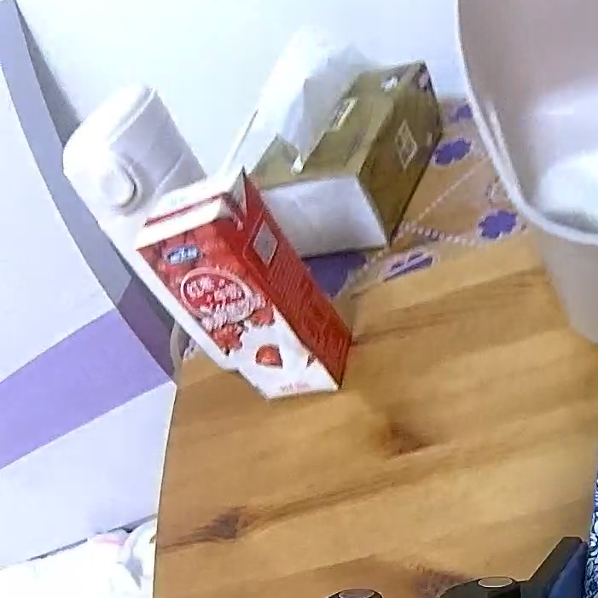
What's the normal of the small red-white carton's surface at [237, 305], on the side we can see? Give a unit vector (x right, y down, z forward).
[-0.22, 0.76, -0.61]
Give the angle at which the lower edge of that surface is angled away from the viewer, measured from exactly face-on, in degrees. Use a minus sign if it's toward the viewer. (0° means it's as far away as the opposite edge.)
53
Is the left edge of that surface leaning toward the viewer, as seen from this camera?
no
